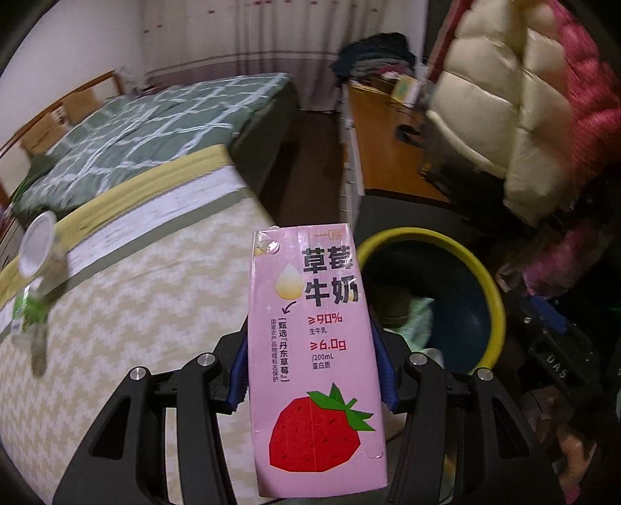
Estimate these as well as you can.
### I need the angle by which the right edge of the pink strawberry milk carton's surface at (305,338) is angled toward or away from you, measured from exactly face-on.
4° toward me

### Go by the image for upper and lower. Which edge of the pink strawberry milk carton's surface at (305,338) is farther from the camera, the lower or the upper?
The upper edge

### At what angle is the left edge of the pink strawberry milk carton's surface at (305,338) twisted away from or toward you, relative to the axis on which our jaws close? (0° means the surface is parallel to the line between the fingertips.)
4° away from me

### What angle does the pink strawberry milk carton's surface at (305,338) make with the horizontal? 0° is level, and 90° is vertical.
6°

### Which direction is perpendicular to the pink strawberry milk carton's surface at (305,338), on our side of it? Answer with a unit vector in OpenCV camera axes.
(-0.05, -0.58, -0.81)

